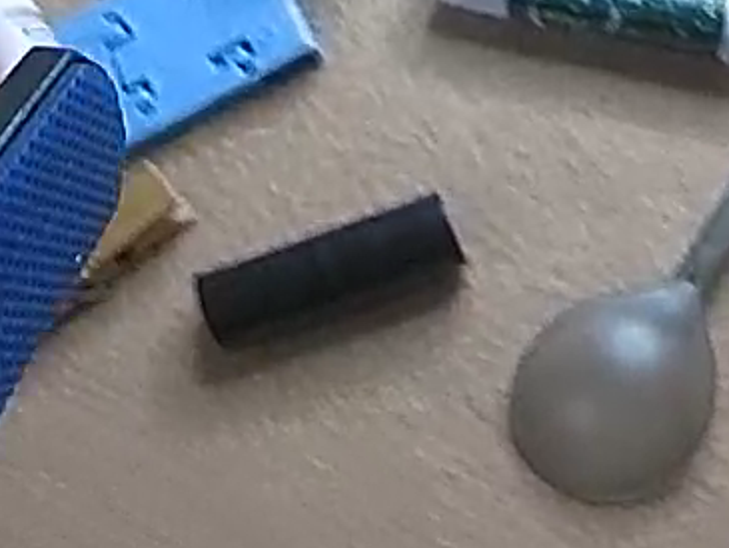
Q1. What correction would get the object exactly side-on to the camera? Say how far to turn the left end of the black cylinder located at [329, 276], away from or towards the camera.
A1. Turn it towards the camera by 7°

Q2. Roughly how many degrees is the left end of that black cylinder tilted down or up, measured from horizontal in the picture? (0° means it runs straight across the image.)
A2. Down by 19°

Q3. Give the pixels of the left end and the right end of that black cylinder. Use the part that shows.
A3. [204, 317] and [454, 230]

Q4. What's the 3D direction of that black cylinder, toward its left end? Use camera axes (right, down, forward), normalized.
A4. x=-0.93, y=0.36, z=0.09

